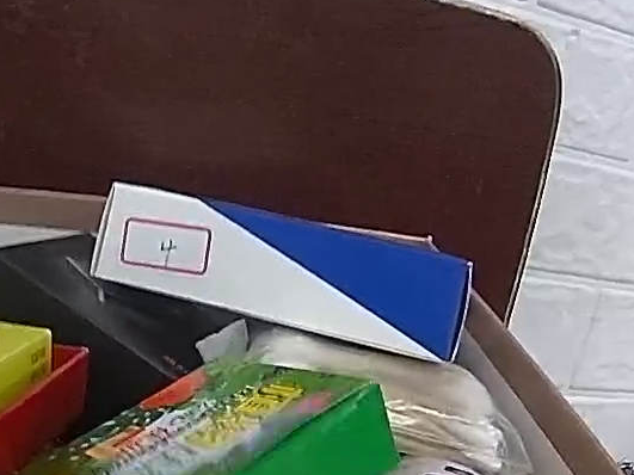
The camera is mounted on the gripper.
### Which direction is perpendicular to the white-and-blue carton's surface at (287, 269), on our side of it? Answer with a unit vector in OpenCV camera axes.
x=-0.12, y=-0.17, z=-0.98

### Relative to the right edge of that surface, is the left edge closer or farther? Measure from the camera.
Farther.

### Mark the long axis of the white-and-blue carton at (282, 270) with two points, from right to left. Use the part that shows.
(465, 319) and (98, 224)

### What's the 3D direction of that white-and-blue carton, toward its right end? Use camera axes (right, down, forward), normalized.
x=0.96, y=0.24, z=-0.16

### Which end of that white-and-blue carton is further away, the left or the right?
The left end.

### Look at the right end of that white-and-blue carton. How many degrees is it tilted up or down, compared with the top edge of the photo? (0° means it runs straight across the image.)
15° down.

